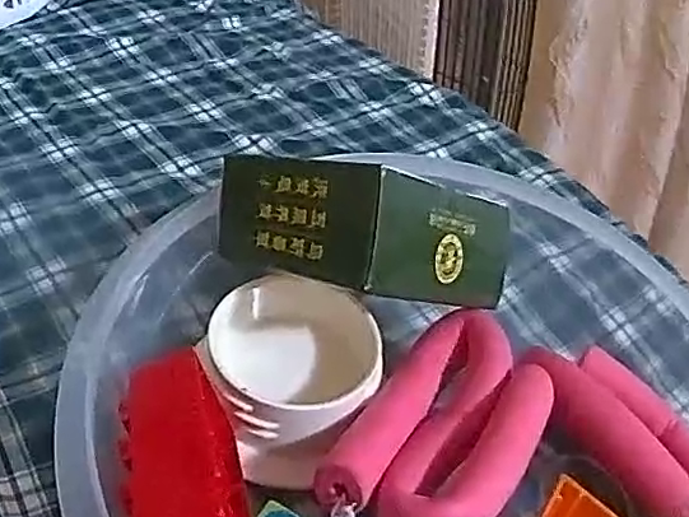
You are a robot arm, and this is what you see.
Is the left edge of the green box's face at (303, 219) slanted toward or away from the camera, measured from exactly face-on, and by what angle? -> 46 deg away
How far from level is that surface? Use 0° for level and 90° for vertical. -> 69 deg
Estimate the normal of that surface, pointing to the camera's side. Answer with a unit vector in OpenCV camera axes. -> [-0.67, -0.04, -0.74]
